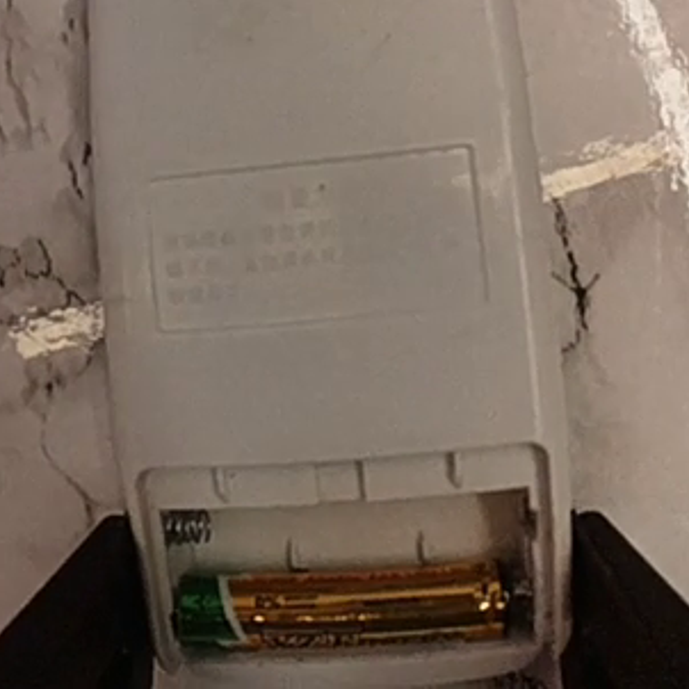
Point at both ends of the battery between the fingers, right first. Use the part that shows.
(507, 598) and (176, 612)

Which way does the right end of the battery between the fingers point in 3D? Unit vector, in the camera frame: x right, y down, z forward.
(0.99, -0.08, -0.08)

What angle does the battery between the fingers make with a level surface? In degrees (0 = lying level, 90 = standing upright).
0 degrees

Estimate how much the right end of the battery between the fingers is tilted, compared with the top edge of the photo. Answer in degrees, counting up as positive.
2

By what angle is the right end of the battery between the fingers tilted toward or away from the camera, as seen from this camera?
Toward by 6 degrees

